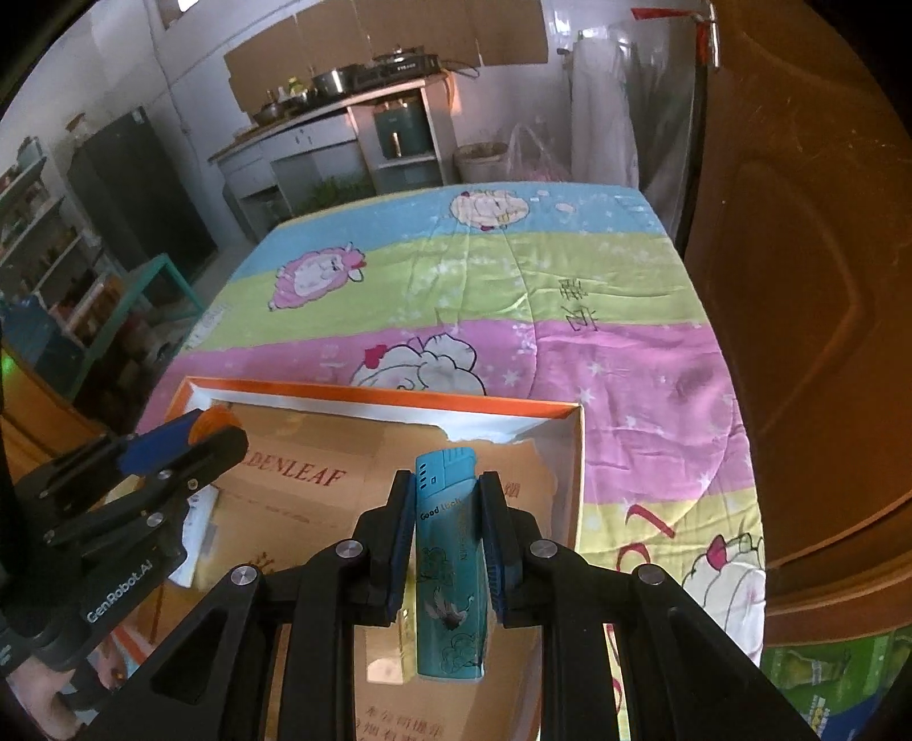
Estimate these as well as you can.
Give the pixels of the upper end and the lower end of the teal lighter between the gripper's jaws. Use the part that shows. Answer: column 445, row 447 and column 453, row 681
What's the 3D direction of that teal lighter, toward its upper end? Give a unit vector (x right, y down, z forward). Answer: [-0.04, -0.84, 0.55]
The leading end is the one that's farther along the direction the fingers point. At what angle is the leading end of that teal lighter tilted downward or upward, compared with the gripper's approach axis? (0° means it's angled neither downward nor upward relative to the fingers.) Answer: up by 45 degrees
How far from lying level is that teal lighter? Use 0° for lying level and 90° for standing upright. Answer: 6 degrees
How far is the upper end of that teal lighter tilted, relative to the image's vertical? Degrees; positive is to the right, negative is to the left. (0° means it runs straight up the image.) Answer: -2
